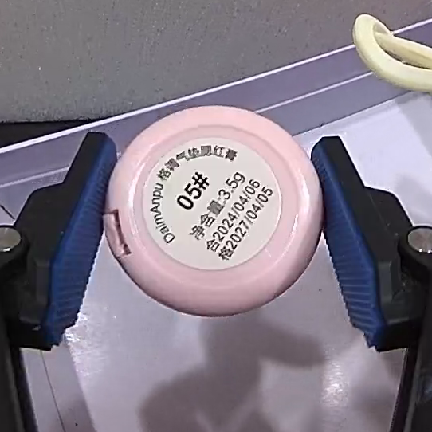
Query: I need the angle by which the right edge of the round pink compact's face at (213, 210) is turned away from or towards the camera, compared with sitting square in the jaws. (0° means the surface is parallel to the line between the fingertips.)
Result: towards by 2°
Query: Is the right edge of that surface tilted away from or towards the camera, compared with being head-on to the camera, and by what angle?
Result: 0°
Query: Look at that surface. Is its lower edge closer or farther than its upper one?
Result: closer
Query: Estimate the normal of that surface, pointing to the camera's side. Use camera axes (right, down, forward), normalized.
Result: x=0.00, y=-0.16, z=-0.99
